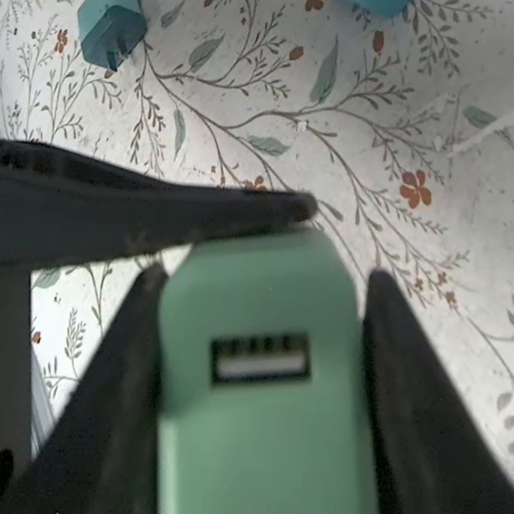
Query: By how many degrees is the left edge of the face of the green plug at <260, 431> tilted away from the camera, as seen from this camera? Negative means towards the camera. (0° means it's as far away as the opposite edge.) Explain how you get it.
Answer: Normal (right, down, forward): x=-0.01, y=0.13, z=-0.99
Result: 0
